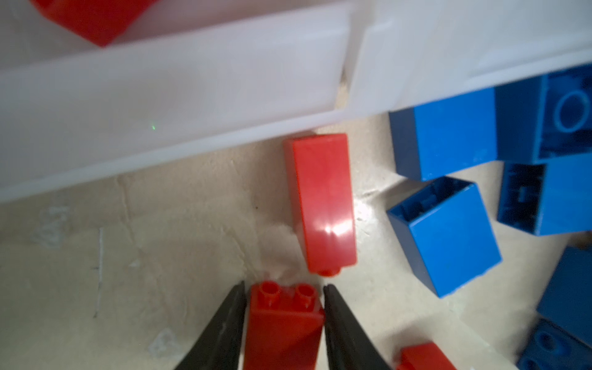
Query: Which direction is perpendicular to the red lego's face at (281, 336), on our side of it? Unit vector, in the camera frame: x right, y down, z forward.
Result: [0.09, 0.15, -0.99]
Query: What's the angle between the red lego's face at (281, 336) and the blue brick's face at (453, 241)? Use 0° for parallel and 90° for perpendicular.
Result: 5°.
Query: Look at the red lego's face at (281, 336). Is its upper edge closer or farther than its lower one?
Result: Closer.
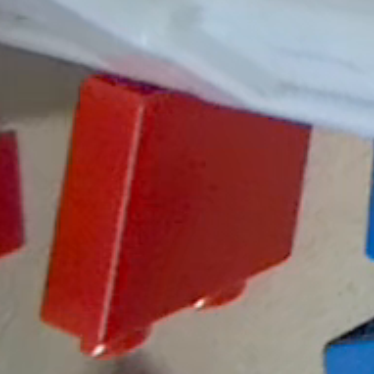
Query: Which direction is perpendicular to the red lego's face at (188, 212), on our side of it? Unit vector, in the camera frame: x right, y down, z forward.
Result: [0.55, 0.35, -0.76]
